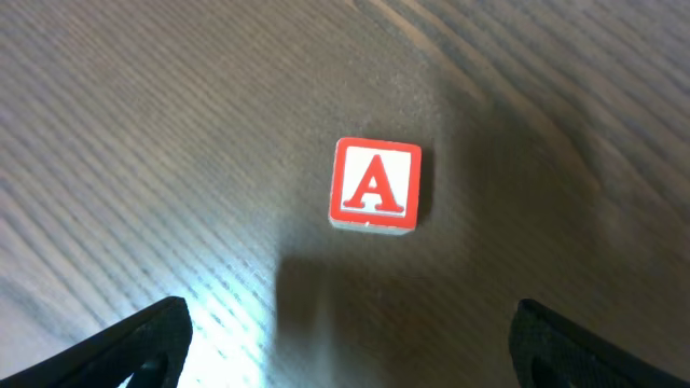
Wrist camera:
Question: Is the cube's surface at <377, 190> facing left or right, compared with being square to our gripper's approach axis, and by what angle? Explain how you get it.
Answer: Normal (right, down, forward): (-0.02, -0.17, -0.98)
Fingers: (0.01, -0.44, 0.90)
Result: Left by 1°

